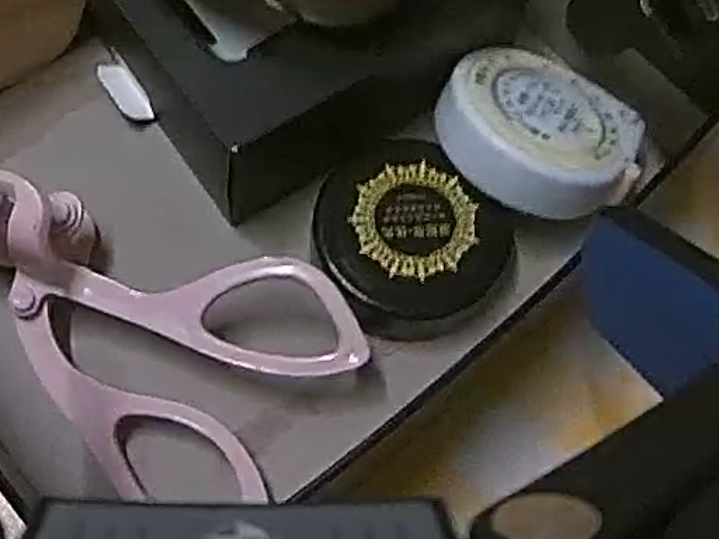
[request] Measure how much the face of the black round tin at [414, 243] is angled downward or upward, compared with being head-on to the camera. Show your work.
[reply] Normal (right, down, forward): [0.08, -0.34, -0.94]
Result: up by 22°
